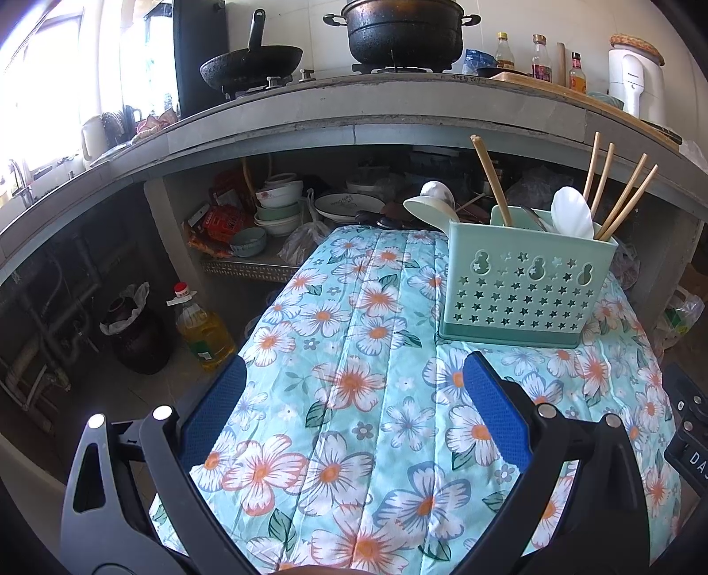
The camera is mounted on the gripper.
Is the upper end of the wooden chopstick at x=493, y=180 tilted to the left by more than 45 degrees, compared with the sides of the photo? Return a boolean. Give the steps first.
Ends: upper x=473, y=134; lower x=510, y=227
Result: false
